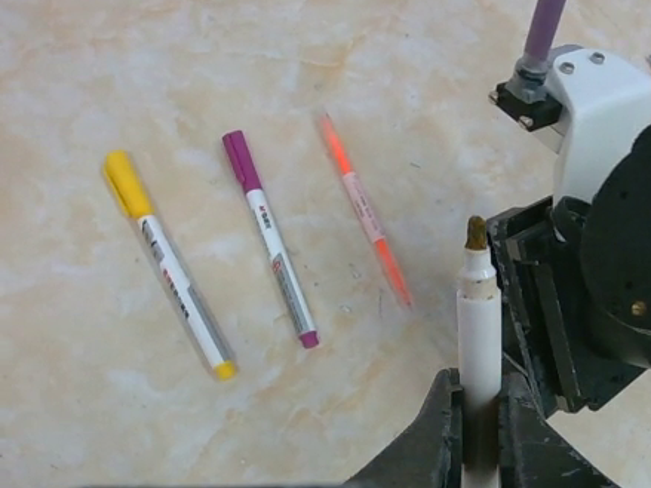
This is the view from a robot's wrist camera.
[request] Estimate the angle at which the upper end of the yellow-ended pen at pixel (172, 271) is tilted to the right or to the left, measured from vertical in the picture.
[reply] 28 deg to the left.
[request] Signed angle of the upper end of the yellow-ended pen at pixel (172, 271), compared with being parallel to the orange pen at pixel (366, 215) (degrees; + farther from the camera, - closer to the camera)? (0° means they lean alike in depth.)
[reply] 1
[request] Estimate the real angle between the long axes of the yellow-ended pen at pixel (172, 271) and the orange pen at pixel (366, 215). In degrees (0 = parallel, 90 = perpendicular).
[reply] 5 deg.
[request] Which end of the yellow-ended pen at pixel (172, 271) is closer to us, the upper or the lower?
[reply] The lower end.
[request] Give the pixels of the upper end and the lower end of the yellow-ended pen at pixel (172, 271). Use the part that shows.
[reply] (108, 152) and (230, 377)
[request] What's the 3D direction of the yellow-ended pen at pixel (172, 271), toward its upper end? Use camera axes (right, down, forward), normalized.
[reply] x=-0.46, y=-0.83, z=0.31
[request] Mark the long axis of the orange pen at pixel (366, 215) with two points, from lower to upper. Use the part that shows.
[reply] (409, 308) and (320, 114)
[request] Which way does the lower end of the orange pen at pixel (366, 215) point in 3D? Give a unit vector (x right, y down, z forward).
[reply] x=0.37, y=0.87, z=-0.32
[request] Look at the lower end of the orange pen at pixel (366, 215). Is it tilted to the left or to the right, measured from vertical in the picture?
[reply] To the right.
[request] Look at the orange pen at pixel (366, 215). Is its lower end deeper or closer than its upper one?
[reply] Closer.
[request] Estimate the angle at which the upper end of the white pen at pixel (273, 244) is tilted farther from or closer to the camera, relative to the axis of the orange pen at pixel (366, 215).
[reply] 1 deg farther from the camera.
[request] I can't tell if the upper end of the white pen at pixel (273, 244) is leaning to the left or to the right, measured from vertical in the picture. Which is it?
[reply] To the left.
